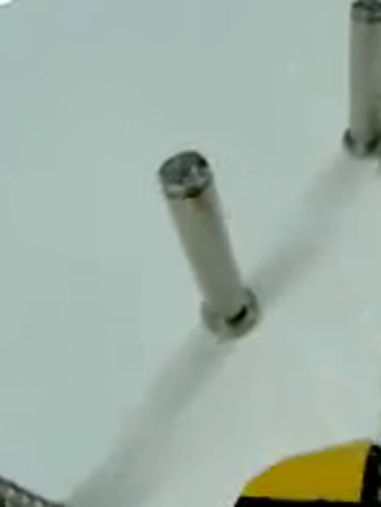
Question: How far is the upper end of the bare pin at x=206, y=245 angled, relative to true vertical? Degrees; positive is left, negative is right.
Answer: -1

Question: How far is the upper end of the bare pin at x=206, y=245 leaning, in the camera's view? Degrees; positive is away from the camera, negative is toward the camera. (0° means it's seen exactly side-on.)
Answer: -51

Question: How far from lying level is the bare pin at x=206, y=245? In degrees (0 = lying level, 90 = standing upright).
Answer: 89°

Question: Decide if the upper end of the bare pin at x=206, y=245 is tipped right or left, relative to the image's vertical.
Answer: left

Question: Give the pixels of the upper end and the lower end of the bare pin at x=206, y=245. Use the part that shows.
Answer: x=179, y=152 and x=237, y=335

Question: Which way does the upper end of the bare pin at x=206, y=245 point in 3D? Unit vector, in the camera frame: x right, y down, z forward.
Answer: [-0.22, -0.61, -0.76]

